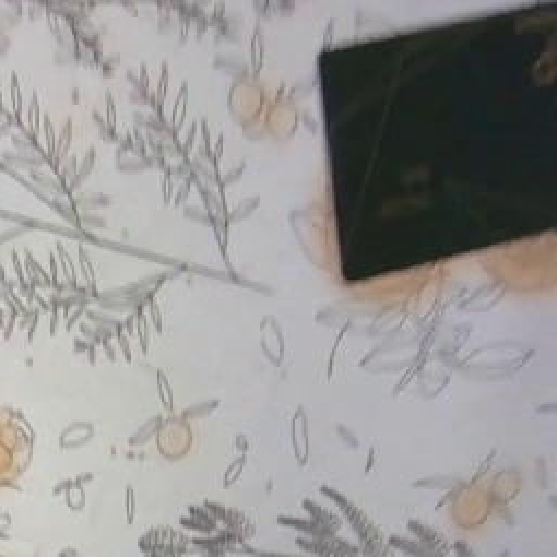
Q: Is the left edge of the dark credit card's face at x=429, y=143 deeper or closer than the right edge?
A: closer
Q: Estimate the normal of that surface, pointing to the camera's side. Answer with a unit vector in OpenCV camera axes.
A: (0.70, -0.08, -0.71)
